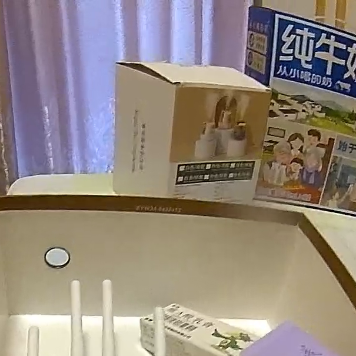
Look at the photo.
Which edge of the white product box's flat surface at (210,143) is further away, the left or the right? right
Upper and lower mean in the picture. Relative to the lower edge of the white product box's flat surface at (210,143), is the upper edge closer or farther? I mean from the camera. closer
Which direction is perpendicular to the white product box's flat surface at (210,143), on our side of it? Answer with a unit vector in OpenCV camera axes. x=0.51, y=0.39, z=-0.77
